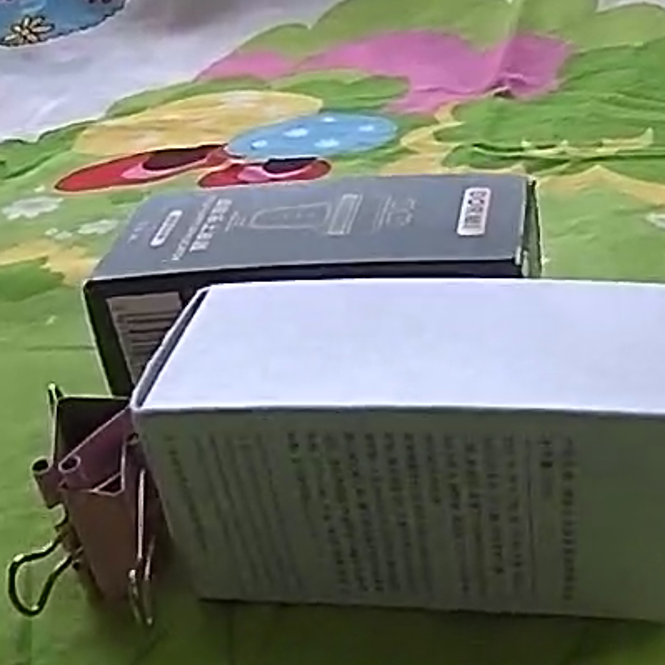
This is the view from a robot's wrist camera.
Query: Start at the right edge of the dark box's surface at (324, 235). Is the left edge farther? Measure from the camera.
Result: Yep.
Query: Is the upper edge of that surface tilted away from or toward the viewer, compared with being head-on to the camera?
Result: Away.
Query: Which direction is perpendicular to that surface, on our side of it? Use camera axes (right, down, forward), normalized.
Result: [-0.15, -0.82, -0.56]
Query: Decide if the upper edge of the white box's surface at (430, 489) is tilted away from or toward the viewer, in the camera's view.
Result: Toward.
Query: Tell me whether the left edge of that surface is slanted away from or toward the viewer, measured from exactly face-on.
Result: Away.
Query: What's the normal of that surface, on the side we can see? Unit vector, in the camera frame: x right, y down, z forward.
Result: [-0.22, 0.51, -0.83]
